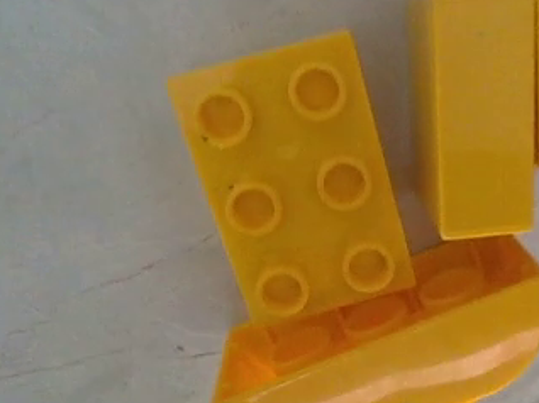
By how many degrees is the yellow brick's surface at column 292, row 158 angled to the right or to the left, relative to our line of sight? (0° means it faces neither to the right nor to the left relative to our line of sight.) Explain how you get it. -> Normal (right, down, forward): (-0.10, 0.26, -0.96)
Result: 4° left
